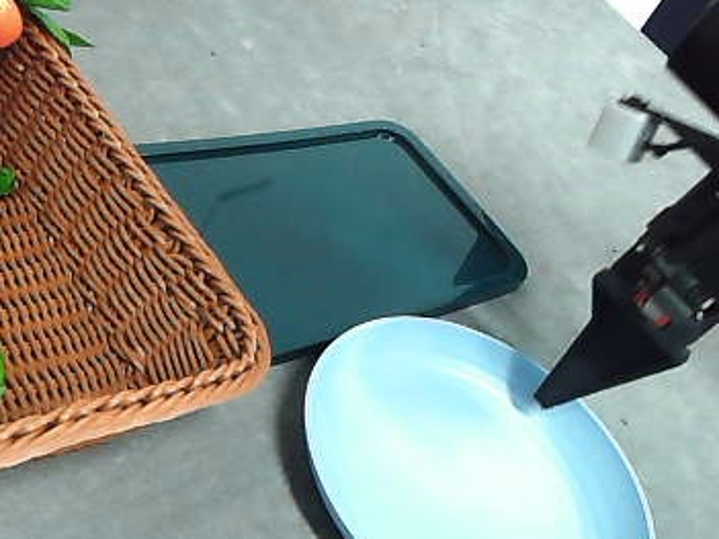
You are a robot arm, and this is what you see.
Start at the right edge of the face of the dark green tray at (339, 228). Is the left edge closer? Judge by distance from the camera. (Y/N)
Y

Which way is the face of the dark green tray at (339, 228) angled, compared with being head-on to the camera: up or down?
Up

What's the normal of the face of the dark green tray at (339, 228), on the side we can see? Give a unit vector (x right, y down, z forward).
[0.44, -0.69, -0.58]

